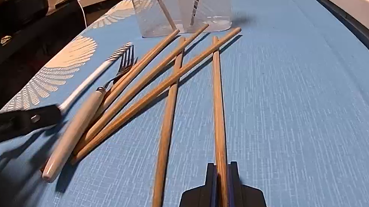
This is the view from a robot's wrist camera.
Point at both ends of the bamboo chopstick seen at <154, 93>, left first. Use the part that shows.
<73, 163> and <241, 29>

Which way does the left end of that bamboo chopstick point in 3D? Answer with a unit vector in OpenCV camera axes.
x=-0.63, y=0.57, z=-0.53

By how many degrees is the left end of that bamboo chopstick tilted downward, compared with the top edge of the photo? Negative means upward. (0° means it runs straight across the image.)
39

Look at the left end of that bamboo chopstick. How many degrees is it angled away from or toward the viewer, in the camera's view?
toward the viewer by 35 deg

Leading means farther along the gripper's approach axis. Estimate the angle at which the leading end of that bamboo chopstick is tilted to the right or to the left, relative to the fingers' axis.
to the right by 37 deg

